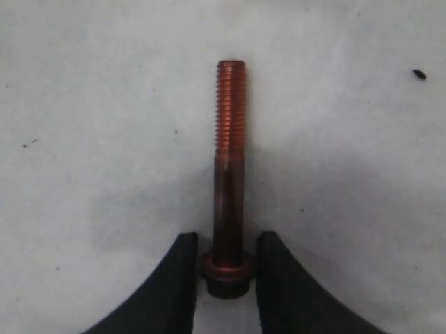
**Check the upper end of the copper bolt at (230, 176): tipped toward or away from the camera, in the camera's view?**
Toward.

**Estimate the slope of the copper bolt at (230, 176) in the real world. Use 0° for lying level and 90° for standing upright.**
4 deg.

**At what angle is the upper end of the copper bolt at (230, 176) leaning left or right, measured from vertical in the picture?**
2 deg right.

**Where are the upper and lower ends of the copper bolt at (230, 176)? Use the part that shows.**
(233, 60) and (226, 298)

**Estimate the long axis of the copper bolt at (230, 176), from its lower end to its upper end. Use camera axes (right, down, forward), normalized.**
[0.03, -0.98, -0.22]

